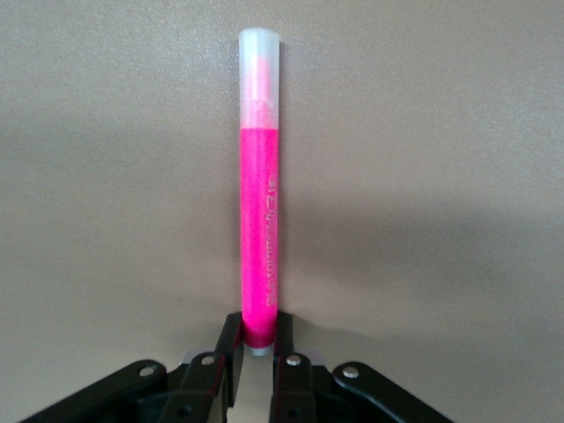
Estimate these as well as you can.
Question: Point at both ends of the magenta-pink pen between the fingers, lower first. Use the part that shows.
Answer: <258, 354> and <260, 29>

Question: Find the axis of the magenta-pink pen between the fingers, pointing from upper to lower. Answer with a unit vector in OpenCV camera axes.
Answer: [-0.02, 0.99, 0.17]

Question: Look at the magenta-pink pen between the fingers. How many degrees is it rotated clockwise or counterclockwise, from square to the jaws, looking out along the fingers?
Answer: Clockwise by 2°.

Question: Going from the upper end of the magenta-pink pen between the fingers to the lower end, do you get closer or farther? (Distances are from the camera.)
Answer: Farther.

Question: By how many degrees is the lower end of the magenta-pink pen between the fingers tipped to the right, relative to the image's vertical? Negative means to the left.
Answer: 0

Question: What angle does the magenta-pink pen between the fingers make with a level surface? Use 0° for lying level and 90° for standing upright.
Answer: 1°.

